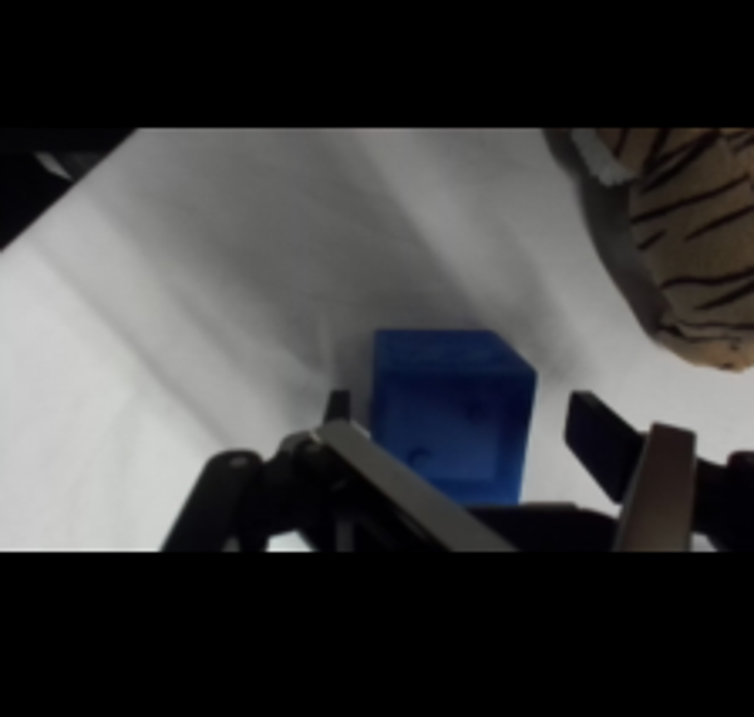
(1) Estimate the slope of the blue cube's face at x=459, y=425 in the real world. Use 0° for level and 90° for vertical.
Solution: 1 deg.
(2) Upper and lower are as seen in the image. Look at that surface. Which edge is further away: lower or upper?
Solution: The lower edge.
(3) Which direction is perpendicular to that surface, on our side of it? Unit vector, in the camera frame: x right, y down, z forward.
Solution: (0.02, 0.31, -0.95)
